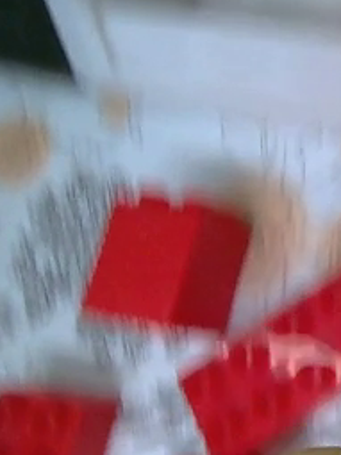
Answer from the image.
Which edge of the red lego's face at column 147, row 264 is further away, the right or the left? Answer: the left edge
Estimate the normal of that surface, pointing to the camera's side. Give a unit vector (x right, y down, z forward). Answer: x=-0.55, y=-0.21, z=-0.80
